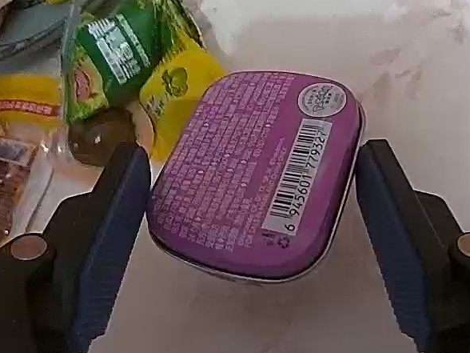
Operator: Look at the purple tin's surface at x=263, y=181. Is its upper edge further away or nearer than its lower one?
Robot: further away
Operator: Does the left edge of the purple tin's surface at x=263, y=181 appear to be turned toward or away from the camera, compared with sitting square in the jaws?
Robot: away
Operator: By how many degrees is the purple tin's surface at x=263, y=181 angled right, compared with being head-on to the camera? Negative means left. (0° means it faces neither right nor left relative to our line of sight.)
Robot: -10
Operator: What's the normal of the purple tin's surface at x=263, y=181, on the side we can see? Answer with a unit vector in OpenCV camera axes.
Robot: x=-0.20, y=-0.44, z=-0.88
